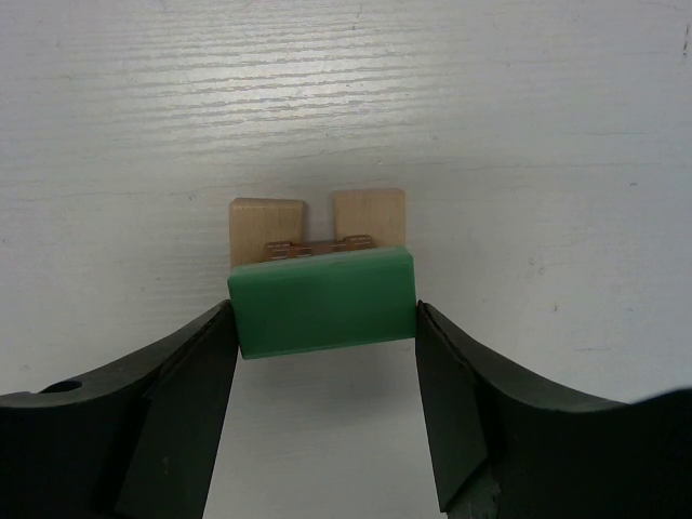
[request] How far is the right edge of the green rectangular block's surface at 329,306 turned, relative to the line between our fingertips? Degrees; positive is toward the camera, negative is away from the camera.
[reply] -4
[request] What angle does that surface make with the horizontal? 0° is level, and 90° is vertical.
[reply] 2 degrees
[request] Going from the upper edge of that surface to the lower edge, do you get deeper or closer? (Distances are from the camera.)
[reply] Deeper
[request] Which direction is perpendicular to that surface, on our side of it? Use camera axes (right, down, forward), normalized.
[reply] [0.06, 0.23, -0.97]
